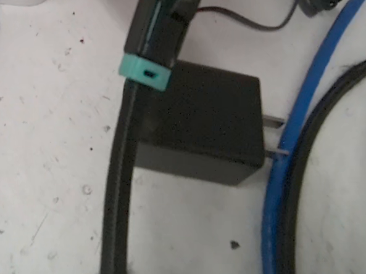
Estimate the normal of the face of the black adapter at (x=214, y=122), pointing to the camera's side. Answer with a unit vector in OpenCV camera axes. x=0.33, y=-0.38, z=-0.87
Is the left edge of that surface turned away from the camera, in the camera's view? No.
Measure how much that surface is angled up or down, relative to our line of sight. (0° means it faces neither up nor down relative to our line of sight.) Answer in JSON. {"direction": "up", "degrees": 26}
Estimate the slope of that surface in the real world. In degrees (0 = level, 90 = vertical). 1°.
